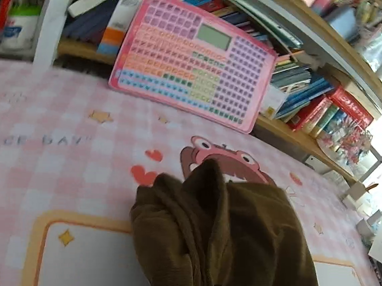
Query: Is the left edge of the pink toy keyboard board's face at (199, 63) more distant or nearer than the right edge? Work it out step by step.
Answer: Normal (right, down, forward): [0.37, 0.16, -0.91]
Result: nearer
